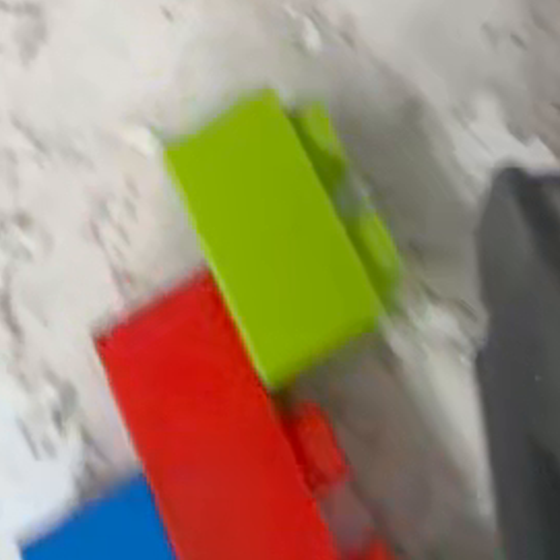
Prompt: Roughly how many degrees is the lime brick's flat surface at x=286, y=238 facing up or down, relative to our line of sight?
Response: up by 7°

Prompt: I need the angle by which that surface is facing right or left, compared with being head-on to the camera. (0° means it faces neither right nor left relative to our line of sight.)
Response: left by 1°

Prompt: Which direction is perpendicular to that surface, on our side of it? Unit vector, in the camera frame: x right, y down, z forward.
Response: [-0.02, -0.11, -0.99]

